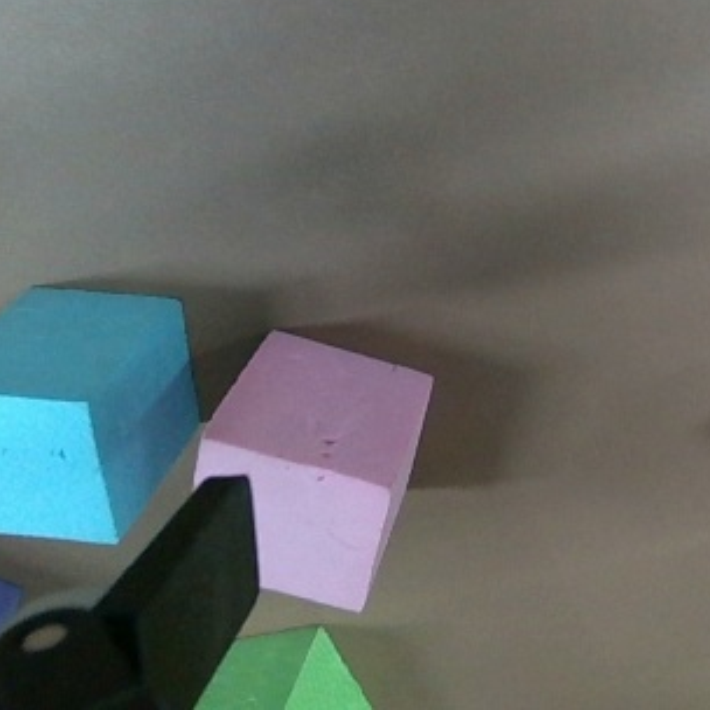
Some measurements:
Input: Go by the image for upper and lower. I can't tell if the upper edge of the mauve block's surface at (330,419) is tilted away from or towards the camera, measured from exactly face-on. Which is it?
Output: away from the camera
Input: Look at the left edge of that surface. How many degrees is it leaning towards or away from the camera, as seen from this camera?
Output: 11° towards the camera
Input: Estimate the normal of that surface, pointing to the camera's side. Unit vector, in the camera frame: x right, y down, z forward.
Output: (0.15, -0.76, -0.63)
